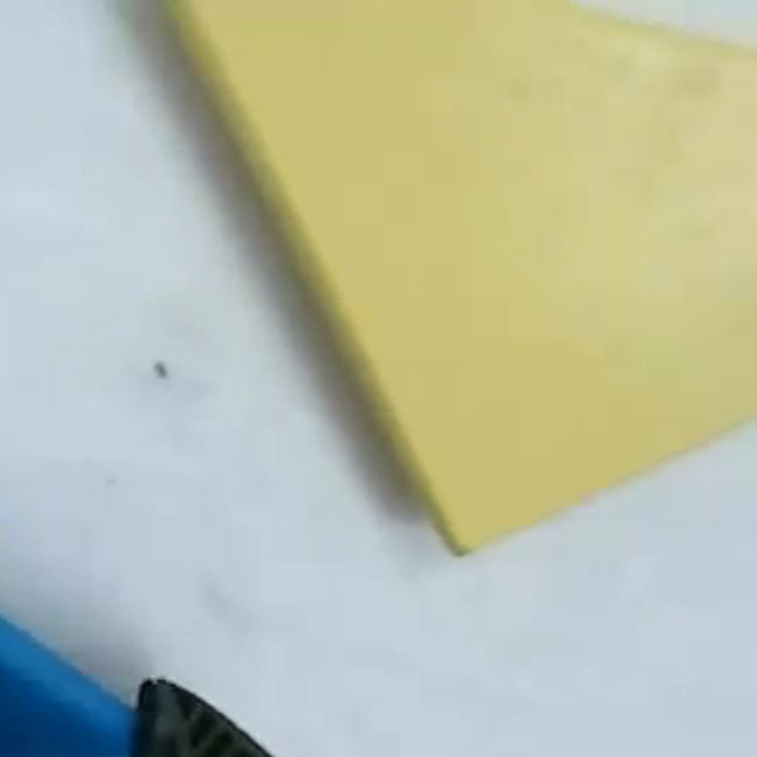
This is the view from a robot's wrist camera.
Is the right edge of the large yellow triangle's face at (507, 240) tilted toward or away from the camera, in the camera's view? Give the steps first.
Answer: Normal (right, down, forward): x=0.25, y=0.22, z=-0.94
Result: away from the camera
